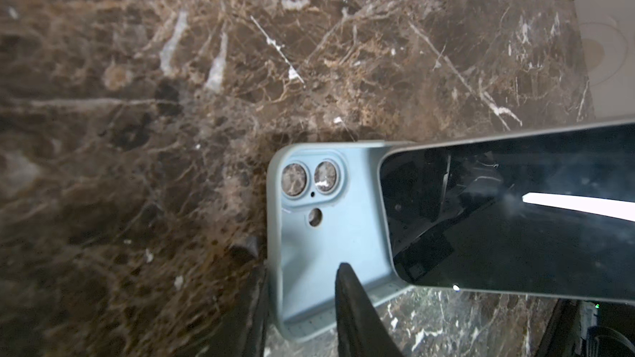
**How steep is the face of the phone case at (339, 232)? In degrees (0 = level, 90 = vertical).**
2 deg

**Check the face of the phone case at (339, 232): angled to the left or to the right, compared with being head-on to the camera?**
right

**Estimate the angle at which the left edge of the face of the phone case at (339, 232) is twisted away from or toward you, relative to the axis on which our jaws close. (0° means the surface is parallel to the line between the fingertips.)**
toward by 27 deg

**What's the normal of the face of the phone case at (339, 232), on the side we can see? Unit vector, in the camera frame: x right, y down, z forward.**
(0.52, 0.06, -0.85)

